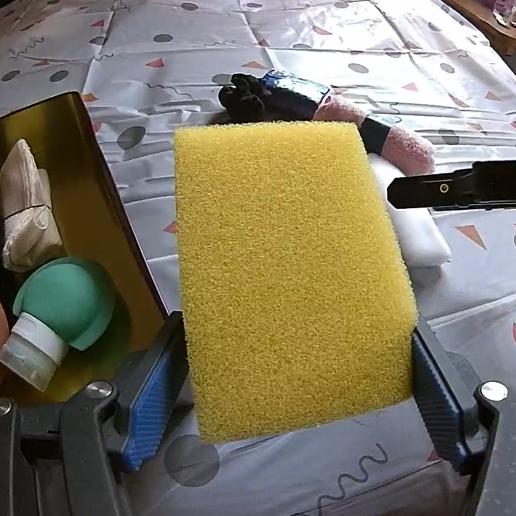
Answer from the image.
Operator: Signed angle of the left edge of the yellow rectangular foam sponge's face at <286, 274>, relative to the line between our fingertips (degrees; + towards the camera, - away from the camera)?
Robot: 7
